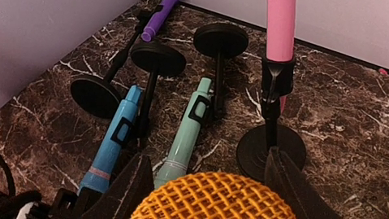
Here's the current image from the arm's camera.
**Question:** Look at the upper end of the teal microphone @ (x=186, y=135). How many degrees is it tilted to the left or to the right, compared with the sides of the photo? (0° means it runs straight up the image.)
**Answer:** To the right by 21 deg.

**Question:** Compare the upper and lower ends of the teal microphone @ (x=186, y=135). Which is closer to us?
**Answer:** The lower end.

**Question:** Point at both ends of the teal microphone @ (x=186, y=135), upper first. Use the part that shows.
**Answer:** (x=208, y=78) and (x=164, y=192)

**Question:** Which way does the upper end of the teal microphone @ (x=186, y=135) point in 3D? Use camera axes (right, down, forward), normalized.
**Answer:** [0.33, -0.86, 0.40]

